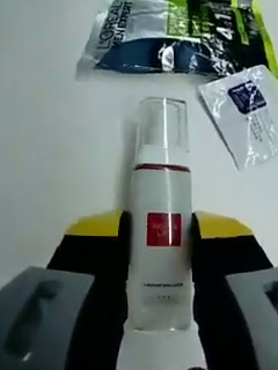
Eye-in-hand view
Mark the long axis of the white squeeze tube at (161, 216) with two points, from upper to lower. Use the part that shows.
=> (164, 98) and (158, 330)
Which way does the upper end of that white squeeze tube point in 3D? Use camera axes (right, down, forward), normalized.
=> x=0.05, y=-0.98, z=0.17
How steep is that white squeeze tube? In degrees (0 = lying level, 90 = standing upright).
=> 2 degrees.
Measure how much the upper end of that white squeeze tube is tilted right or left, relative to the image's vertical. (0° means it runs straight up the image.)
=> 1 degree right.
